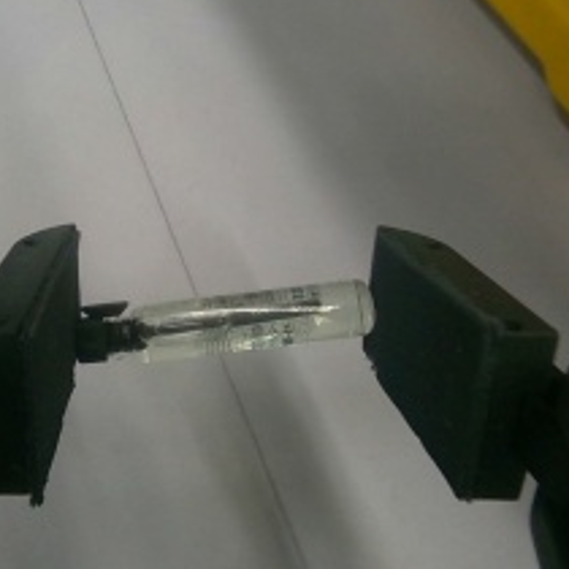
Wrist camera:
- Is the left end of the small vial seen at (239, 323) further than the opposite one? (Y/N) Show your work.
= Ends: left (110, 340); right (372, 305)
Axis, right to left (right, down, forward): (-0.94, 0.12, -0.32)
Result: N
